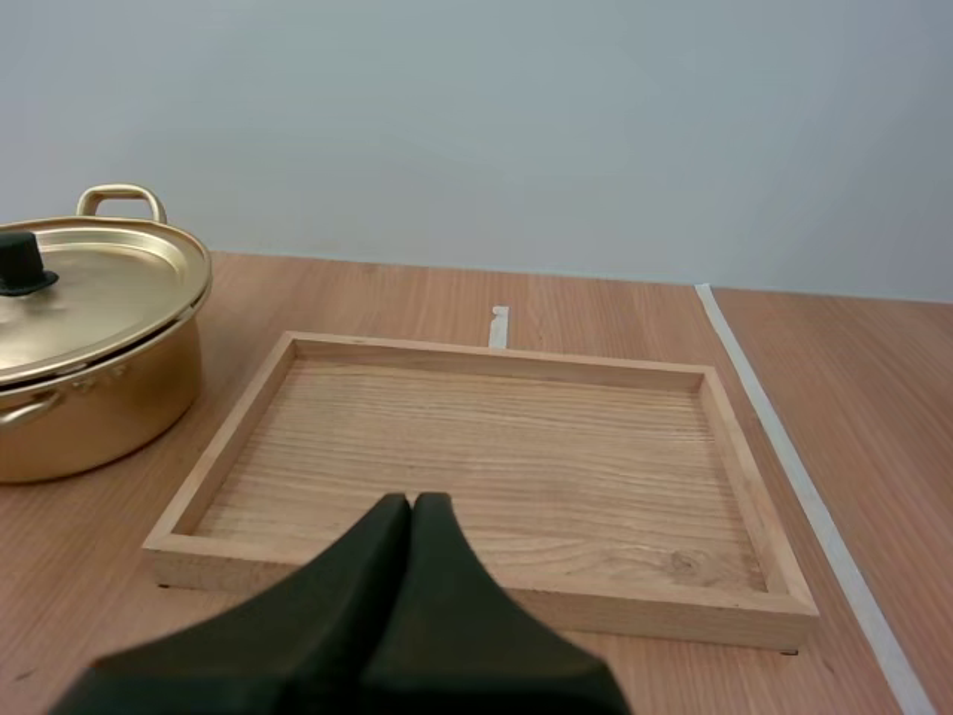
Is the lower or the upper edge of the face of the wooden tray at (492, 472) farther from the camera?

Upper

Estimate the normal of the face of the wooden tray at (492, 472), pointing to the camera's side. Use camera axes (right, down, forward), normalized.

[0.04, -0.81, -0.58]

